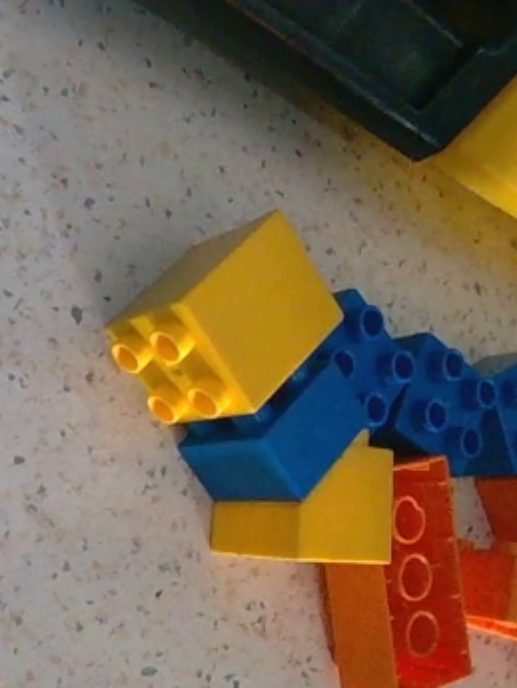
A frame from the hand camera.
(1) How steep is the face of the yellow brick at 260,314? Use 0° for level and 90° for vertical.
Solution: 2°
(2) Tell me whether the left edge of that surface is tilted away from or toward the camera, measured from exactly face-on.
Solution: Toward
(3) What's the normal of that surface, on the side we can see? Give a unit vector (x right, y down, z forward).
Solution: [0.65, -0.17, -0.74]
